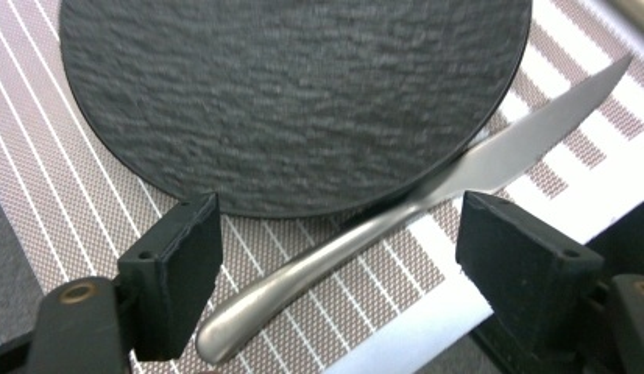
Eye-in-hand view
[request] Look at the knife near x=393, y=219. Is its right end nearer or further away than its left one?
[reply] further away
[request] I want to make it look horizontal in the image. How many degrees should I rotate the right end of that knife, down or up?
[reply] turn it 31° down
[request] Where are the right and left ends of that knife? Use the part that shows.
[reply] x=641, y=68 and x=192, y=341
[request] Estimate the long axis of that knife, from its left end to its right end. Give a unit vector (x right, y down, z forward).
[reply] [0.86, -0.51, 0.10]
